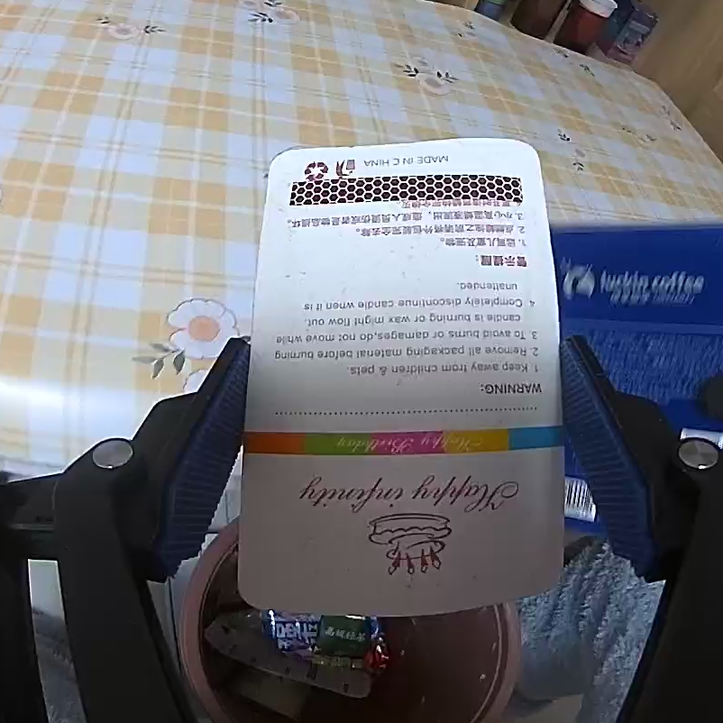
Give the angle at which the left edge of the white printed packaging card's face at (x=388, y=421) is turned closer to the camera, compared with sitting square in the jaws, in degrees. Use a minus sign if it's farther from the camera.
-3
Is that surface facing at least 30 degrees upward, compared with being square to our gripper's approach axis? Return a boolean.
true
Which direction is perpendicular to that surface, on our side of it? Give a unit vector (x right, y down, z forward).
(-0.10, -0.20, -0.98)
